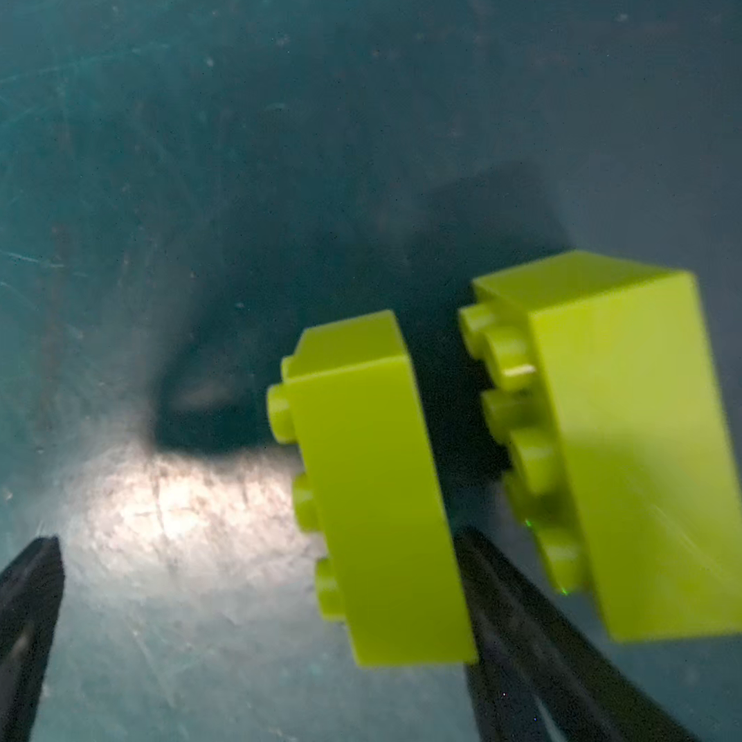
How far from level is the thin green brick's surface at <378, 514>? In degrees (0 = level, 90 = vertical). 4 degrees
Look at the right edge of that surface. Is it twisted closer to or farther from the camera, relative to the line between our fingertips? Closer
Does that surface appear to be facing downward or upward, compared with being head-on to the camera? Down
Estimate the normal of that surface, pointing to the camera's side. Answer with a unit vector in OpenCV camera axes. [0.11, 0.34, -0.93]
